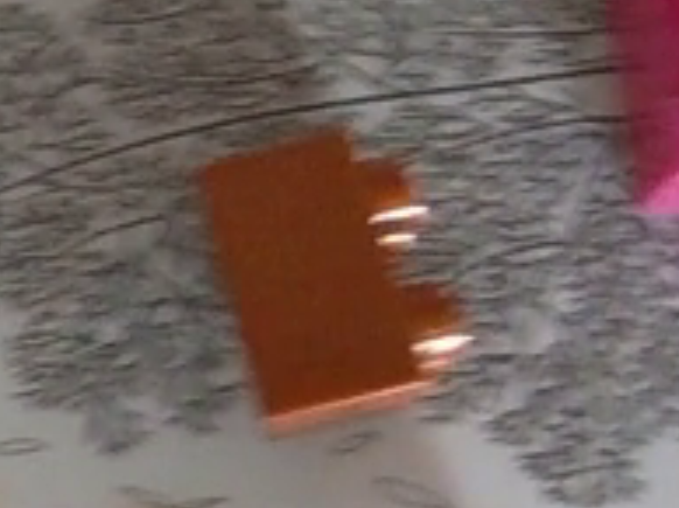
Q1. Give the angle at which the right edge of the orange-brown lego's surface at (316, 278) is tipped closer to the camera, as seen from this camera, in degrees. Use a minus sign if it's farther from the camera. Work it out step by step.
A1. Normal (right, down, forward): (0.04, -0.20, -0.98)
Result: -1

